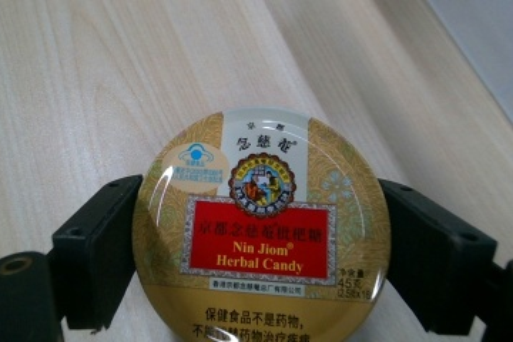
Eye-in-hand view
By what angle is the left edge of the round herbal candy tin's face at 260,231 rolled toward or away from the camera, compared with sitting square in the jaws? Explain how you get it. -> Normal (right, down, forward): (0.04, -0.18, -0.98)
Line between the fingertips: (0.99, 0.01, 0.11)
Result: 4° away
